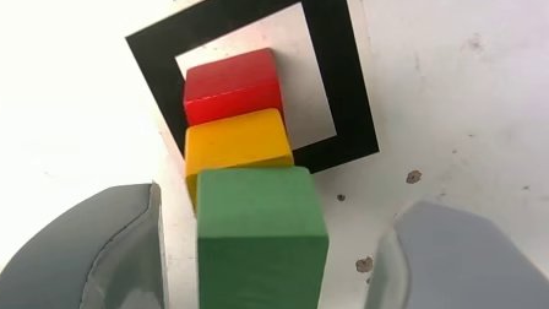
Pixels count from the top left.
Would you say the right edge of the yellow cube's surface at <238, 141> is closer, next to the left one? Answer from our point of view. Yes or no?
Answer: Yes
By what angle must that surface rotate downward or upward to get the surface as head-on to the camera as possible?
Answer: Turn it 65 deg downward
